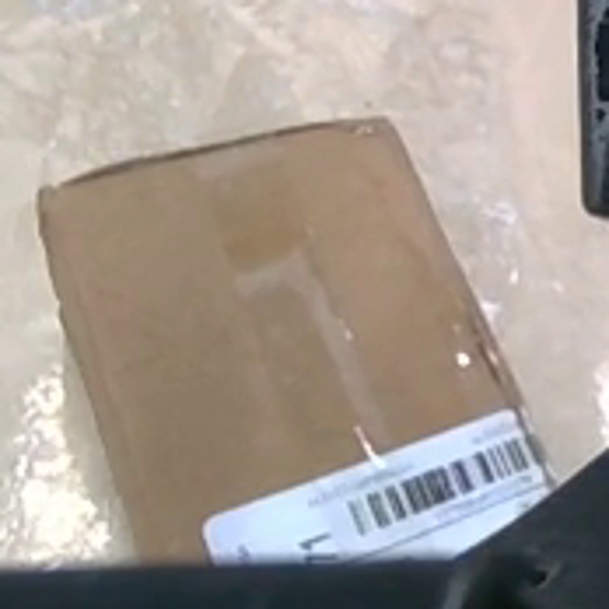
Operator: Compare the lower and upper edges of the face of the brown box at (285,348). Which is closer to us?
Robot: the lower edge
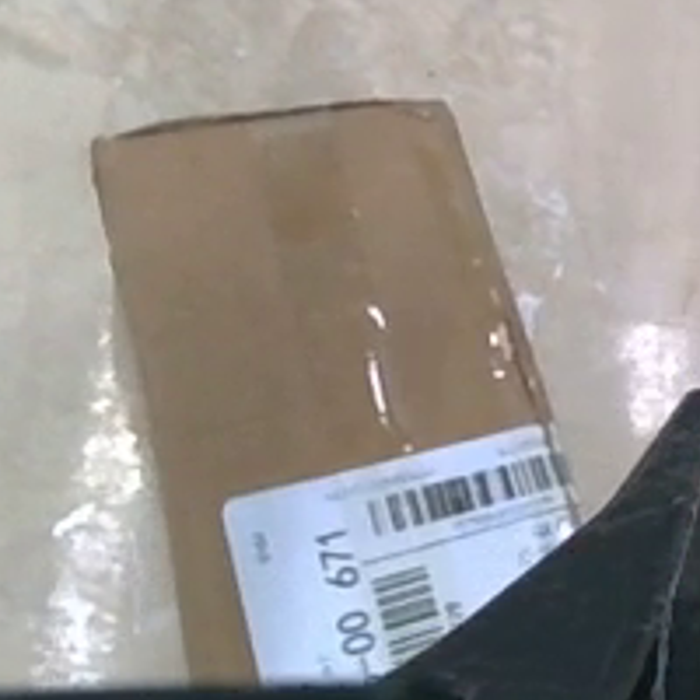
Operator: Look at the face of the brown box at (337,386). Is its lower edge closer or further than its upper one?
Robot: closer
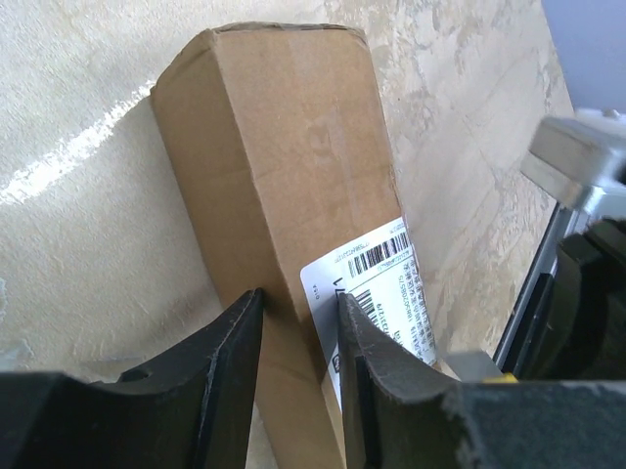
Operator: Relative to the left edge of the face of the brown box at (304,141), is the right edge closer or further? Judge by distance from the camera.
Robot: further
